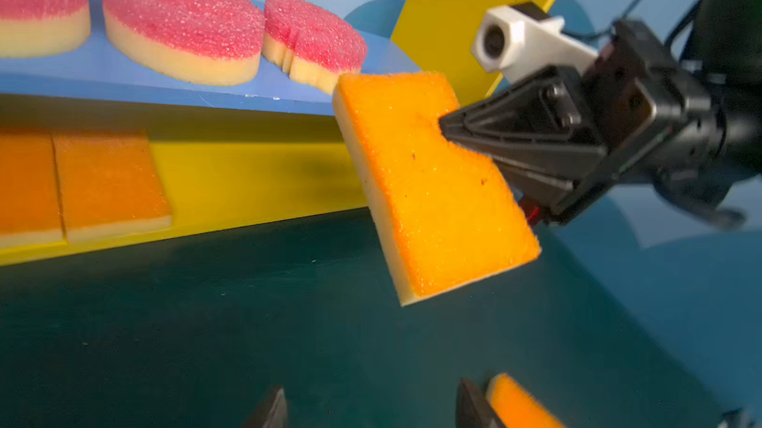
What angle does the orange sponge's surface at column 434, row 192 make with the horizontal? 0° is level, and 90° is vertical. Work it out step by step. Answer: Normal (right, down, forward): (0.26, -0.41, -0.87)
Up: (0.44, -0.65, -0.62)
Result: 23°
